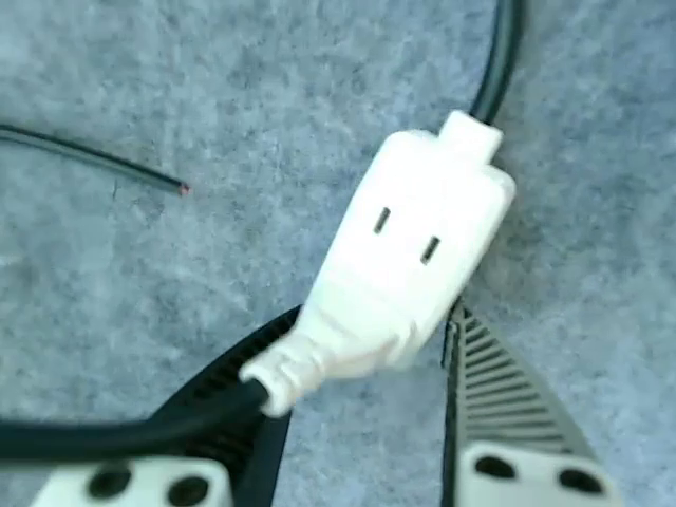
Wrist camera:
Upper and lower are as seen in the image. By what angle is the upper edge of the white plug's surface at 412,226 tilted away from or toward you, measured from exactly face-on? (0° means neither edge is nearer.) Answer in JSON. {"direction": "toward", "degrees": 2}
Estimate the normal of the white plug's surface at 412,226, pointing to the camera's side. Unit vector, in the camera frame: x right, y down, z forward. (-0.26, 0.08, -0.96)
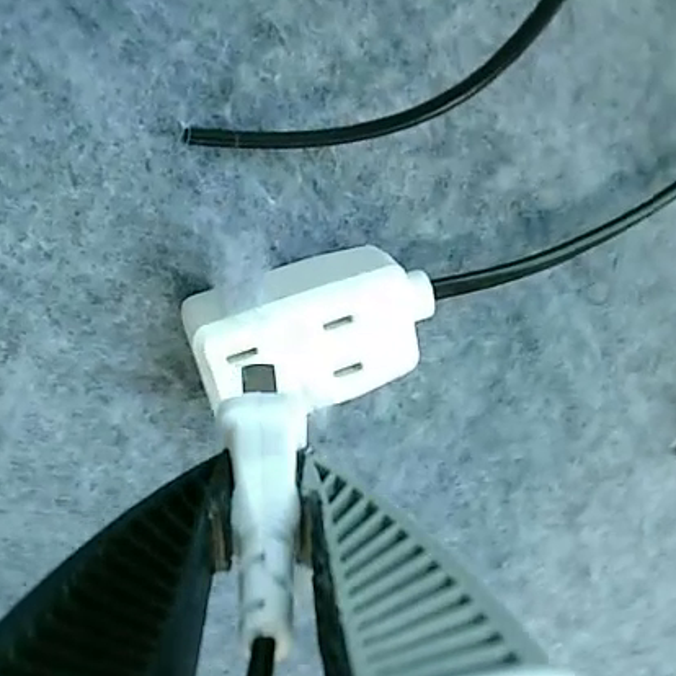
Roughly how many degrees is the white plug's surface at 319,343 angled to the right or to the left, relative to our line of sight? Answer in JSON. {"direction": "right", "degrees": 22}
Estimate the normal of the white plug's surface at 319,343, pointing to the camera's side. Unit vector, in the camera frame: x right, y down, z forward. (0.38, 0.32, -0.87)
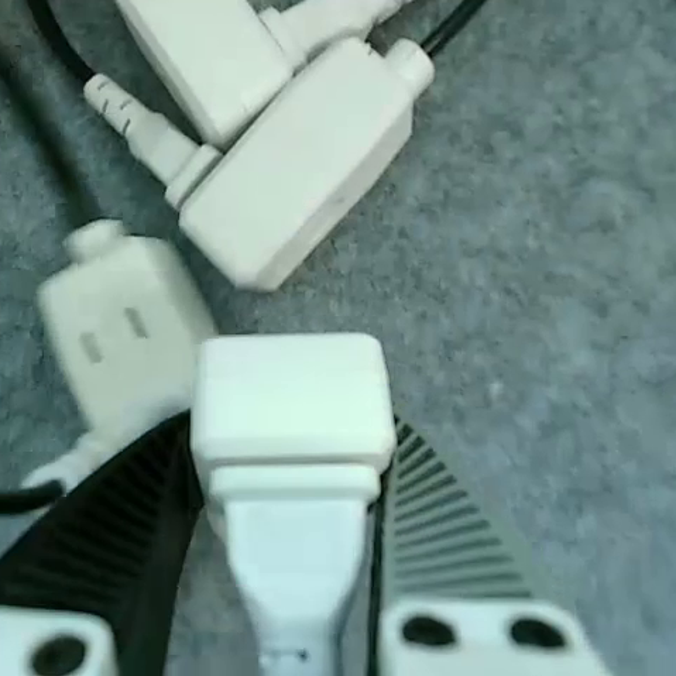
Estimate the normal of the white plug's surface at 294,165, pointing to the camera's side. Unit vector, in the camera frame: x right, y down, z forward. (0.00, 0.01, -1.00)
